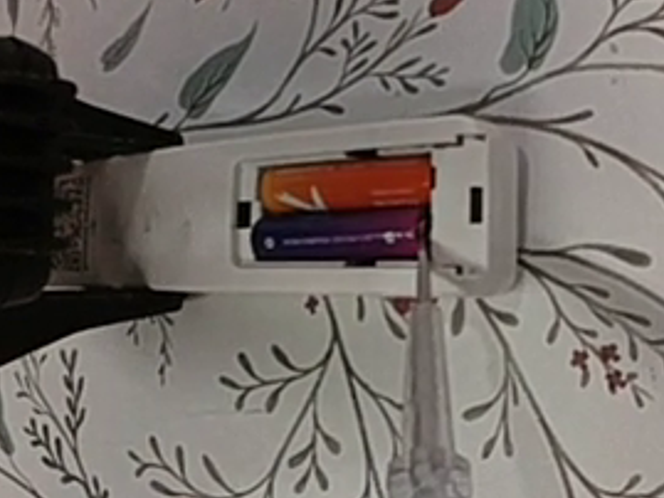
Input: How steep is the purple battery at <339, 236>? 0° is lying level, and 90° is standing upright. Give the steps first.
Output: Ends: right <426, 232>; left <252, 241>
Axis, left to right (right, down, forward): x=0.82, y=-0.03, z=-0.57
Up: x=-0.56, y=-0.16, z=-0.81
Result: 0 degrees.
